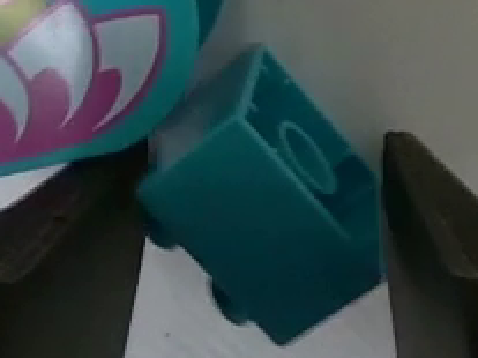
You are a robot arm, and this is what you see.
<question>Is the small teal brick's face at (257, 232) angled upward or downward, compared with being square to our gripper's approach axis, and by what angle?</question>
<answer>32° up</answer>
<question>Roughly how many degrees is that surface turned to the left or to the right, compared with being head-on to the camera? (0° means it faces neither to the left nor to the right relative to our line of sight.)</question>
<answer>4° left</answer>
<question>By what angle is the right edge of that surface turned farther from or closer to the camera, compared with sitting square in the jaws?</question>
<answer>1° closer</answer>
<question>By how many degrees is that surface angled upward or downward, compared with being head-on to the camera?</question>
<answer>30° down</answer>
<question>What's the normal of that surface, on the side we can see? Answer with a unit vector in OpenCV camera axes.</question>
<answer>[-0.08, 0.45, -0.89]</answer>
